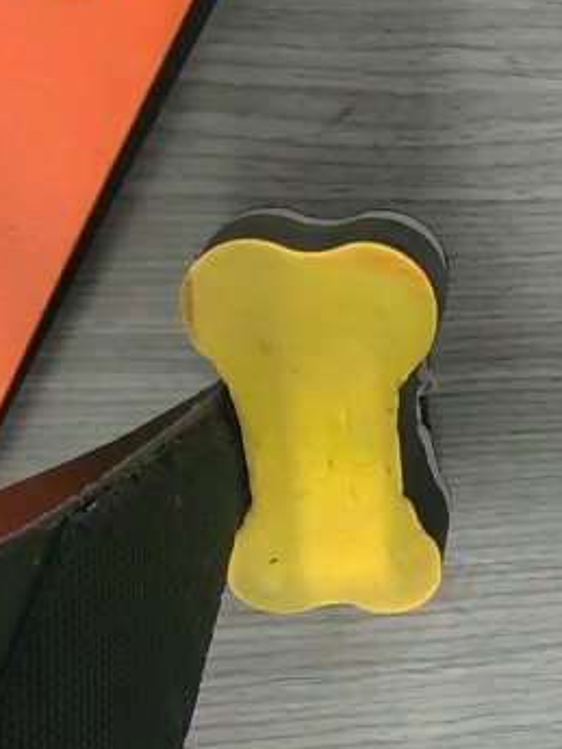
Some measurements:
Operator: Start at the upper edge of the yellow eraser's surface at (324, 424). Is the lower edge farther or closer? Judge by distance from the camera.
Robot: farther
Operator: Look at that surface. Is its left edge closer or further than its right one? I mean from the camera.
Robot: further
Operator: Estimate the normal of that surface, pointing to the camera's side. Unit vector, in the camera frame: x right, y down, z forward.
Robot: (-0.21, 0.46, -0.86)
